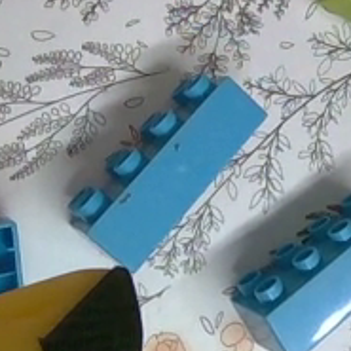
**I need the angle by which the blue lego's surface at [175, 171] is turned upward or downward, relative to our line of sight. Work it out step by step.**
Normal (right, down, forward): x=0.28, y=0.05, z=-0.96
Result: down by 3 deg

